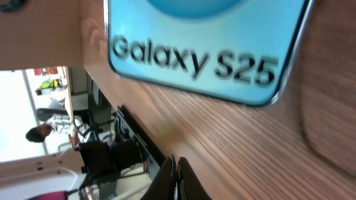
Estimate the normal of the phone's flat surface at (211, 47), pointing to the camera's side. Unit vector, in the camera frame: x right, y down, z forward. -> (-0.36, 0.28, -0.89)
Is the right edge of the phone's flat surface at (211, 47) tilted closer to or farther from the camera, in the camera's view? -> Closer to the camera
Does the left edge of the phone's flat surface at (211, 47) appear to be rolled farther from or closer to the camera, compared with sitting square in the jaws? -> Farther from the camera
